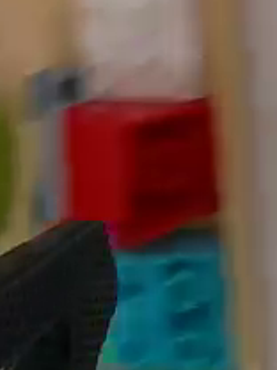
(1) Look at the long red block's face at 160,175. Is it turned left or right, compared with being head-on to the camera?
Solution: right
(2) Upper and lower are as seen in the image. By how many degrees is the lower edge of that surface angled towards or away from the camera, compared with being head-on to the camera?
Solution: away by 13 degrees
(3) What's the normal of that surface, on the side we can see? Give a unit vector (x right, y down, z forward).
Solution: (0.41, 0.22, -0.89)
